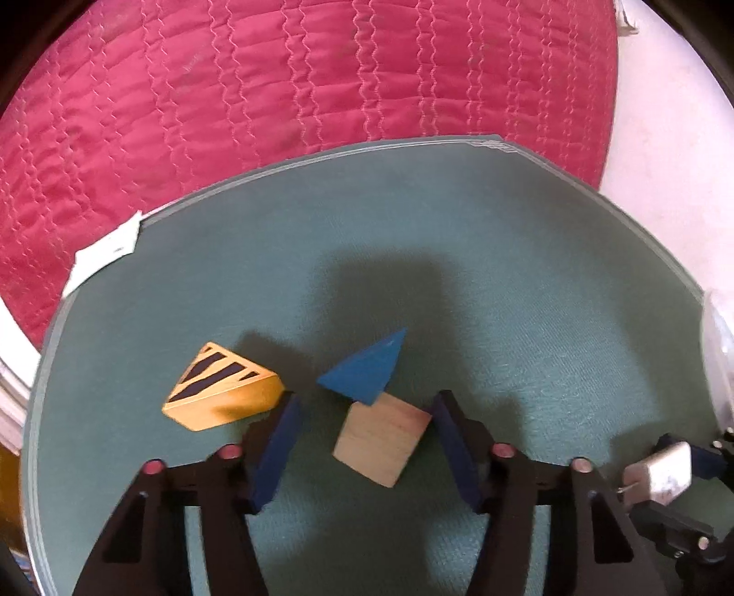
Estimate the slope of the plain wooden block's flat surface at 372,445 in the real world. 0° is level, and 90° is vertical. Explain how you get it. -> Normal (right, down, forward): [-0.35, -0.23, -0.91]
Up: [-0.06, -0.68, -0.73]
Result: 33°
